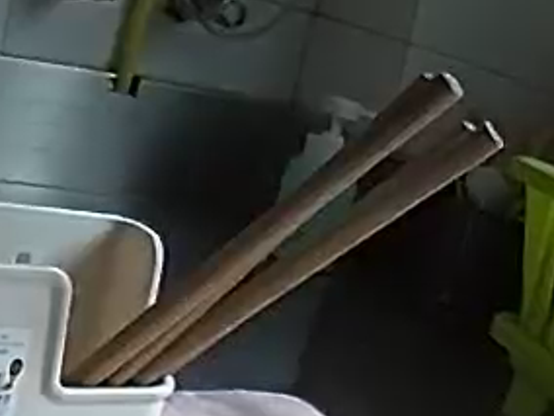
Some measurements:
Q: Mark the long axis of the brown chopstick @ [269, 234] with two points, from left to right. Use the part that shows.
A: [83, 394] and [452, 77]
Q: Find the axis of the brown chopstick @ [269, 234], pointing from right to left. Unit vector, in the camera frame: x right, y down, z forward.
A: x=-0.70, y=0.61, z=0.37
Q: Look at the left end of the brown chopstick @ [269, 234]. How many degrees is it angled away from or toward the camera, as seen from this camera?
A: away by 24 degrees
